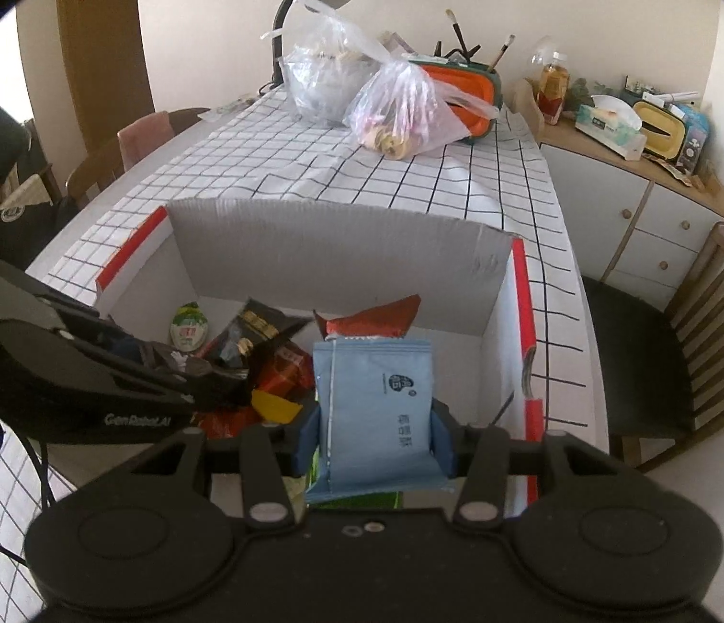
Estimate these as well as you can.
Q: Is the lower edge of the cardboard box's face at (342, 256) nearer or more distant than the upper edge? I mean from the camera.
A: More distant.
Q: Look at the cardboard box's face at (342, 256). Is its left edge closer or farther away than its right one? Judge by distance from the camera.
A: Farther away.
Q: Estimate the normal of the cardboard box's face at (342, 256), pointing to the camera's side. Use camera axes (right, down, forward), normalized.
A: (-0.20, 0.68, -0.71)
